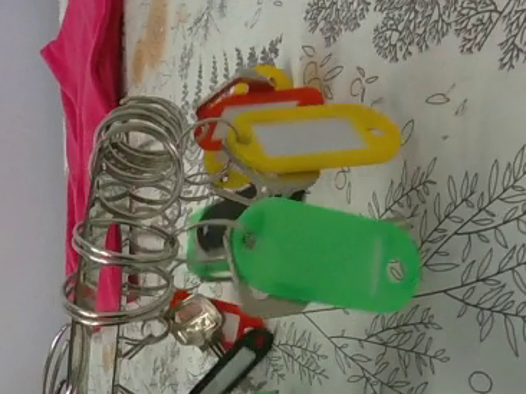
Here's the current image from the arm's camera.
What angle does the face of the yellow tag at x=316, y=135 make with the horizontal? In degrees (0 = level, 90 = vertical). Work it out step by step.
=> Normal (right, down, forward): x=0.20, y=-0.68, z=-0.71
Up: x=-0.88, y=-0.03, z=-0.47
Result: 80°
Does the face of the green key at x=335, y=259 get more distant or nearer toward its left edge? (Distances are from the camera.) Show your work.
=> Normal (right, down, forward): x=0.21, y=-0.30, z=-0.93
Result: Nearer
